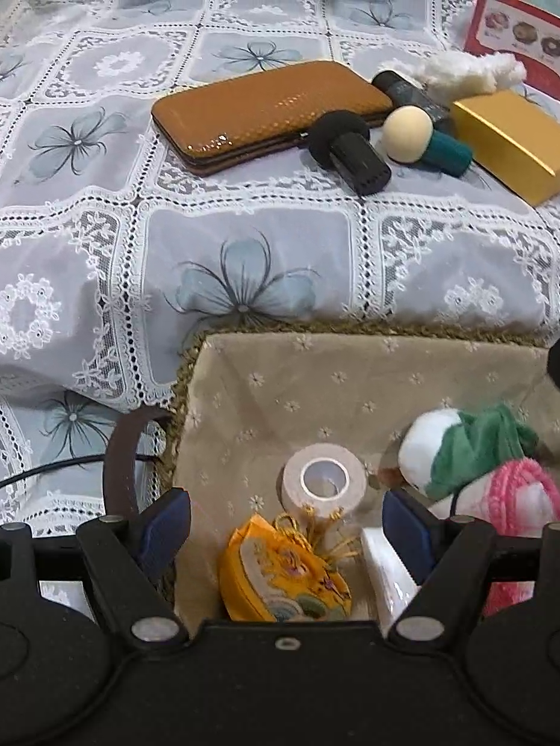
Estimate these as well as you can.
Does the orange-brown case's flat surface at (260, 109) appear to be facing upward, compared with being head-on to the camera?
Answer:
Yes.
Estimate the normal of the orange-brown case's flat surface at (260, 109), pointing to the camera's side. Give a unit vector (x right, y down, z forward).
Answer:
(0.05, -0.38, -0.92)
